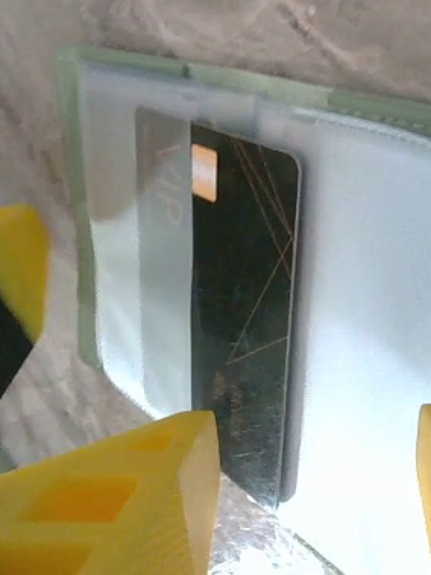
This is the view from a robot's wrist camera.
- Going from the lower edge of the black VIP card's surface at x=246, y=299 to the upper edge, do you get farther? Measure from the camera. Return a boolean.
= False
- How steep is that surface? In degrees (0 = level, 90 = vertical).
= 2°
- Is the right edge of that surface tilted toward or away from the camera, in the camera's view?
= Toward
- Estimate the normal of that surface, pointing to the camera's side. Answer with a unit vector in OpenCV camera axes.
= [-0.77, 0.27, -0.58]
